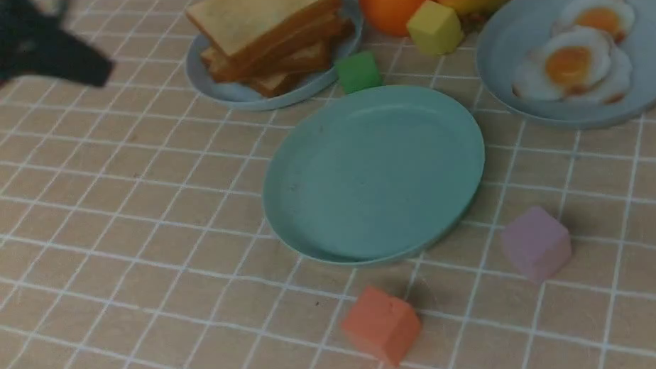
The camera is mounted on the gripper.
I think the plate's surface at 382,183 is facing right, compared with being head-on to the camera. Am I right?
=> Nope.
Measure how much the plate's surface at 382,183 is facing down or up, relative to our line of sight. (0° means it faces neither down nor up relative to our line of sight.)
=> Up by 39 degrees.
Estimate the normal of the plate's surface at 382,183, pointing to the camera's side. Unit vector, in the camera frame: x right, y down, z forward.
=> [-0.34, -0.61, -0.72]
